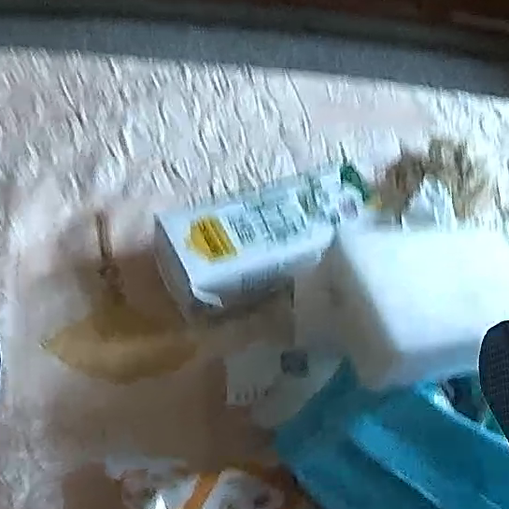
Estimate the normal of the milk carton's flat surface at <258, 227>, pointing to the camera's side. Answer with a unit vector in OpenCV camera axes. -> (0.15, -0.57, -0.81)
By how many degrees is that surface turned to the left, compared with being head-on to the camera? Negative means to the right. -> -11
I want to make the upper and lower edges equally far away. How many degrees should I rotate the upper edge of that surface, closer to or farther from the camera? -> Turn it closer to the camera by 38°.
